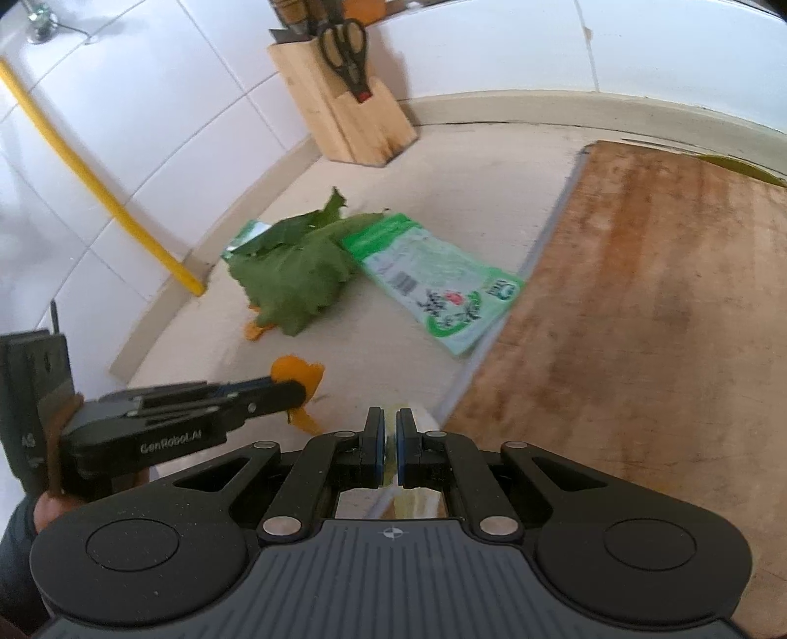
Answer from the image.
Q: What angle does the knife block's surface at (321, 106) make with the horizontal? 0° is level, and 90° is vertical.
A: 89 deg
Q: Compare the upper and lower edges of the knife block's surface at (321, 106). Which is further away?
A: Lower
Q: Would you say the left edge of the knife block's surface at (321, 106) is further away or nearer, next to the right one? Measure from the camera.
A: Further away
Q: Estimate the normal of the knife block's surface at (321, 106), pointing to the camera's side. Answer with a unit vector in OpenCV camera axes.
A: [-0.67, 0.72, -0.19]
